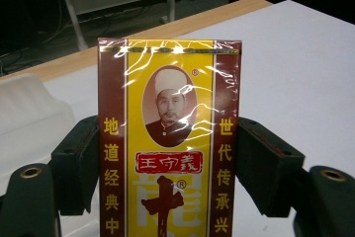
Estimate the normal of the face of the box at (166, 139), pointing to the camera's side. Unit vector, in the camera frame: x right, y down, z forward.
x=0.15, y=0.11, z=-0.98
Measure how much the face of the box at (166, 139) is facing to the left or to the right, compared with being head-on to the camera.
Right by 6 deg.
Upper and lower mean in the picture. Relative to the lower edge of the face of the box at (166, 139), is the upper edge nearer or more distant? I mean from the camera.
Nearer.
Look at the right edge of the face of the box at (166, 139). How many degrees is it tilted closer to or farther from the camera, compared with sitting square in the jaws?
0 deg.
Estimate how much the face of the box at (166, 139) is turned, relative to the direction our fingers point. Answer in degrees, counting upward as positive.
12
